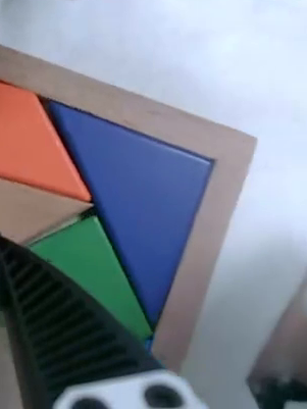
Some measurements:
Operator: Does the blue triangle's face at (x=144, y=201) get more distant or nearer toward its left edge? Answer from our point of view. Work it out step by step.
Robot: Normal (right, down, forward): x=0.27, y=0.00, z=-0.96
Result: Nearer.
